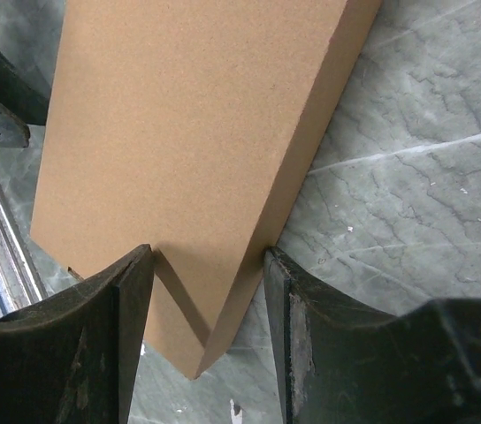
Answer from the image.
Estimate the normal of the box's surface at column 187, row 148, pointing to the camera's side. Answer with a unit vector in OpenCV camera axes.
x=-0.48, y=0.13, z=-0.86

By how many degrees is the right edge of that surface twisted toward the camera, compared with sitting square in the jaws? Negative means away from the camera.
32

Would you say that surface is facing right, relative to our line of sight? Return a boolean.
False

